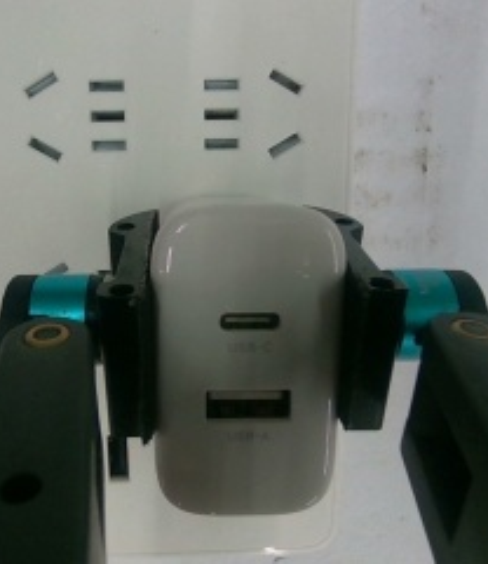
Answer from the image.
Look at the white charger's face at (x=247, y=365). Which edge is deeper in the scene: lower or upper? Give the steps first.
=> Normal (right, down, forward): x=0.08, y=0.18, z=-0.98
Result: Lower.
